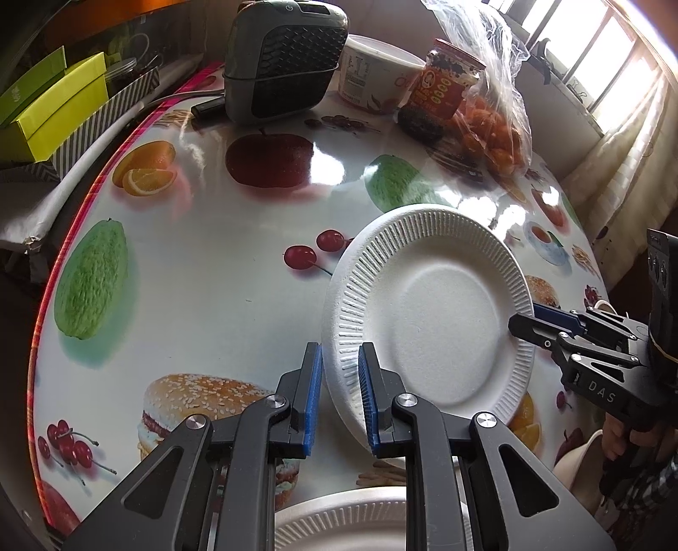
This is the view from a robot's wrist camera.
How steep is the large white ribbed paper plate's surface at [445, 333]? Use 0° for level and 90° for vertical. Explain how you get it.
Normal (right, down, forward): (0.25, -0.25, -0.93)
Up: (0.25, -0.44, -0.86)
Result: 11 deg
